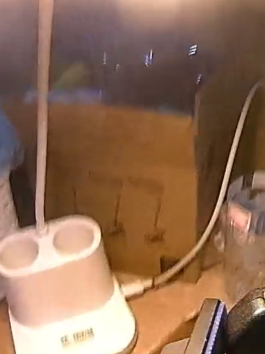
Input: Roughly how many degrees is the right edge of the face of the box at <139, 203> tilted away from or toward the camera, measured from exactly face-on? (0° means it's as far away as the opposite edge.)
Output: 22° toward the camera
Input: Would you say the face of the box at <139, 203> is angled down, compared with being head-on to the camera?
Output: yes
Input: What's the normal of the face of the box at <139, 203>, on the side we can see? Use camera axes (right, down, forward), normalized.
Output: x=-0.34, y=0.49, z=-0.80
